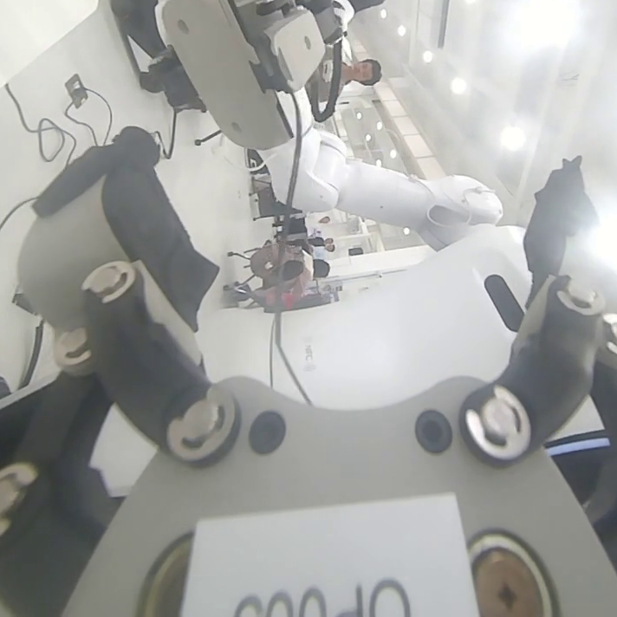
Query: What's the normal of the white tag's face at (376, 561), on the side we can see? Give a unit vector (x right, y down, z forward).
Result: x=-0.20, y=-0.45, z=-0.87
